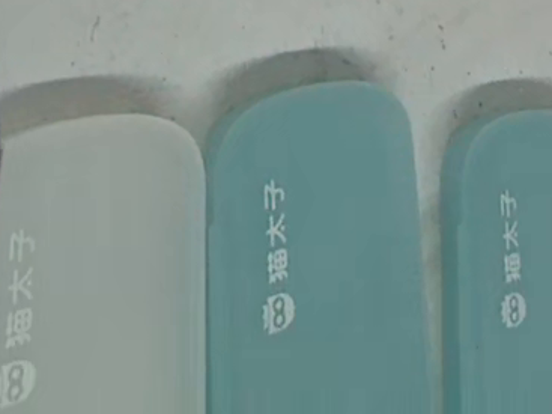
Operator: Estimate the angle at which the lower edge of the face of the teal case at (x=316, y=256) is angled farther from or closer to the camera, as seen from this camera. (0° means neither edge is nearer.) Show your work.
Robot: Normal (right, down, forward): x=0.40, y=0.18, z=-0.90
Result: 13 deg farther.
